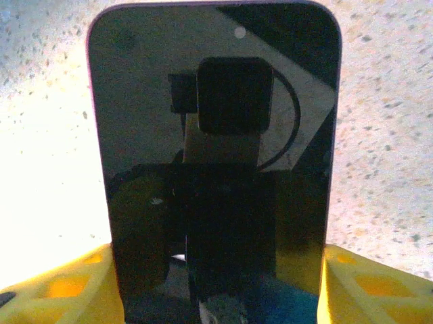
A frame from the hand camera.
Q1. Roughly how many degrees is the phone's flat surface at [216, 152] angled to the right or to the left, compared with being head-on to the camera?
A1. to the left by 1°

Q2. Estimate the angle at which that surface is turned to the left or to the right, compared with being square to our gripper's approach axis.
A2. to the left by 1°

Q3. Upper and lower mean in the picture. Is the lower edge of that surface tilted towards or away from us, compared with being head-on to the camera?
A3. away from us

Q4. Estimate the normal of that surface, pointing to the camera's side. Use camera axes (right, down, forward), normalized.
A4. x=-0.02, y=0.24, z=-0.97

